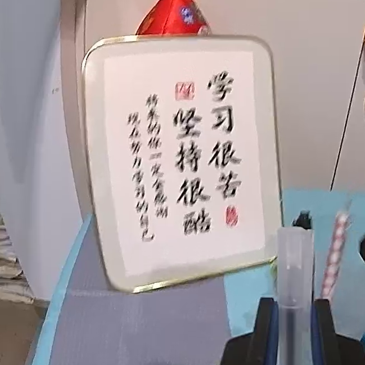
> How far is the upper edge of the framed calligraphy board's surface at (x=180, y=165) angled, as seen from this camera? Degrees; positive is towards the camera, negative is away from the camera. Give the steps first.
Normal (right, down, forward): (0.18, 0.06, -0.98)
Result: 1
